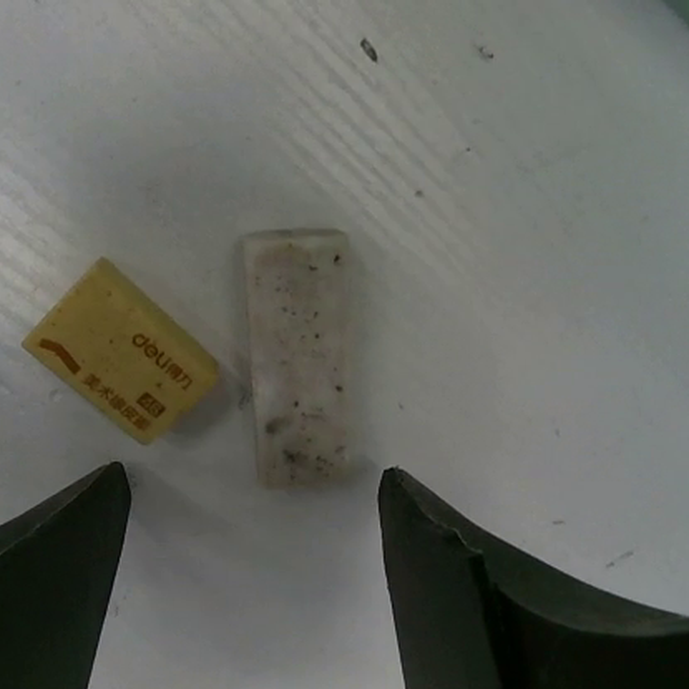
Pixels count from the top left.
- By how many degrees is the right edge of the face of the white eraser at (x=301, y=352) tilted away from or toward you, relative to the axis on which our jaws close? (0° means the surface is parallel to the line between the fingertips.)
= away from me by 3 degrees
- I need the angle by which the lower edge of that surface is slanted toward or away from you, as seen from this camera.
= away from me by 20 degrees
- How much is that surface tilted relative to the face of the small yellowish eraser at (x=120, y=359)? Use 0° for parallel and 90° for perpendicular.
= 7 degrees
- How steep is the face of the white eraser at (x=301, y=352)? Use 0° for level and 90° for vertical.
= 3 degrees
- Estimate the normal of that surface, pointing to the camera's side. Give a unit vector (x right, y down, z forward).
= (0.14, 0.33, -0.93)
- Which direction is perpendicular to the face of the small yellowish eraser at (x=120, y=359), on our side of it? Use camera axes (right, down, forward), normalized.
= (0.24, 0.29, -0.92)
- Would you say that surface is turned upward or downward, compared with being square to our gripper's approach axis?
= upward
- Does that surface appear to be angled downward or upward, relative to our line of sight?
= downward
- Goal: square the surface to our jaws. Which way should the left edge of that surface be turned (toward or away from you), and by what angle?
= turn it away from me by 9 degrees
